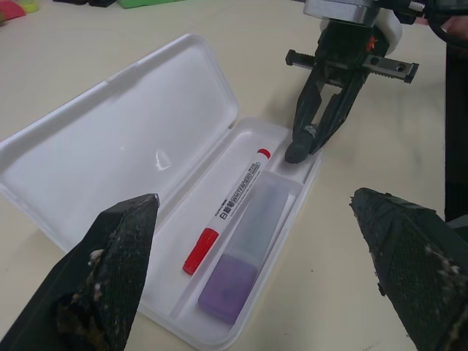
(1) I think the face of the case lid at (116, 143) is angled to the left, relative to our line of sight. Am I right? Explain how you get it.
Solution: Normal (right, down, forward): (0.75, -0.06, -0.66)
Result: no
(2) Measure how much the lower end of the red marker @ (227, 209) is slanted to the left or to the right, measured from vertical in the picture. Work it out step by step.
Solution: Ends: lower (186, 272); upper (267, 150)
Result: to the left by 34°
